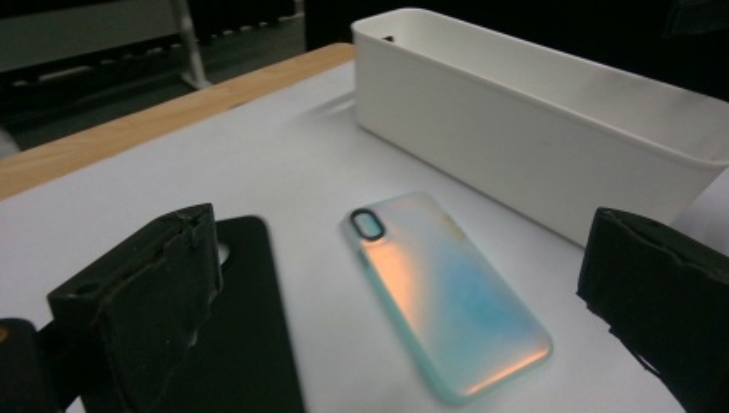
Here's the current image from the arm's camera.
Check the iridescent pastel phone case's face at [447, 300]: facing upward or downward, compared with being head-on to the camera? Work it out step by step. Normal (right, down, forward): x=0.06, y=-0.73, z=-0.68
Result: upward
